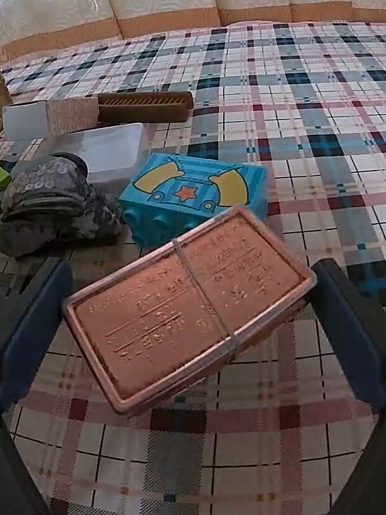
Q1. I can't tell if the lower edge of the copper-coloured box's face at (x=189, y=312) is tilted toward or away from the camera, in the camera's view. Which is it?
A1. toward

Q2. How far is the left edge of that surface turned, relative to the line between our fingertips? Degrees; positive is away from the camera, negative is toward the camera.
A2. 3

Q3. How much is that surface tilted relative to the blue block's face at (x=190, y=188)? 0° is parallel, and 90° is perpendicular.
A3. 8 deg

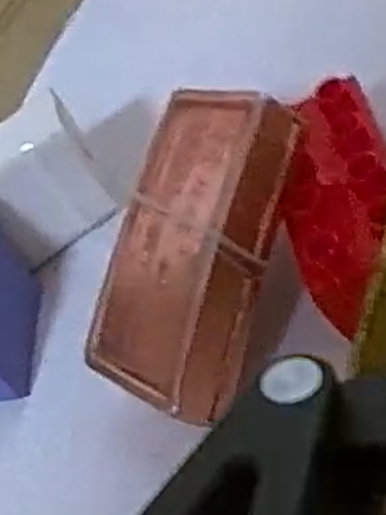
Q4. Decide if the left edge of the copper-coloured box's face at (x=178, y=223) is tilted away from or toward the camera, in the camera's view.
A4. away

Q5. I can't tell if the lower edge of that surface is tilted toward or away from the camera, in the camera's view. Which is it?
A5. toward

